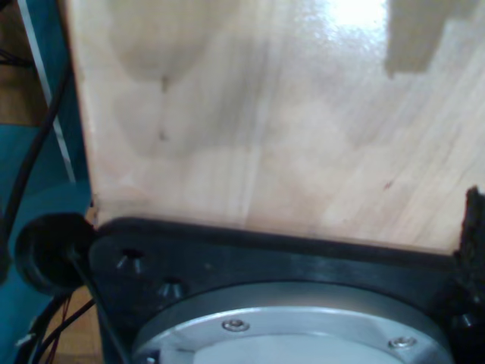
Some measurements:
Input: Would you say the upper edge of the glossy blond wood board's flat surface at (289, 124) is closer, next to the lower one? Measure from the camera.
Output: Yep
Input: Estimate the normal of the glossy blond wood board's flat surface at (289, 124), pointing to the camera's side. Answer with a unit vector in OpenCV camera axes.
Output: [-0.03, 0.68, -0.73]
